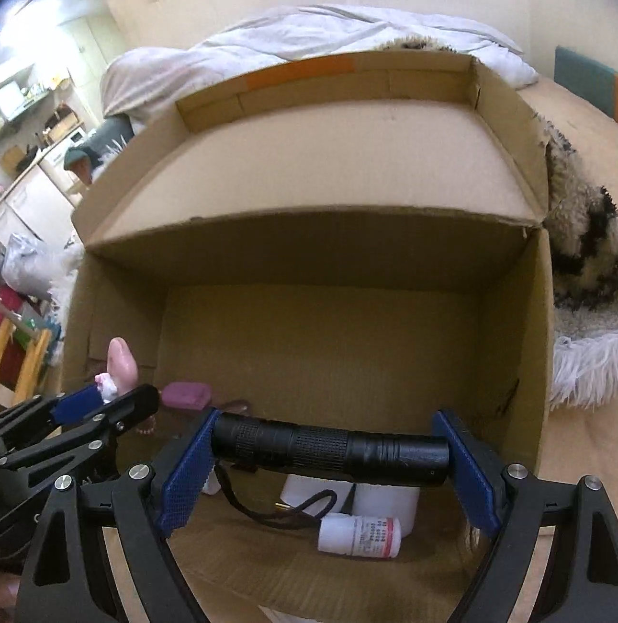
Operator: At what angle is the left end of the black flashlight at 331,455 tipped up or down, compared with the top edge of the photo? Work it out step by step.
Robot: Ends: left 211,432; right 453,464
Result: up by 7 degrees
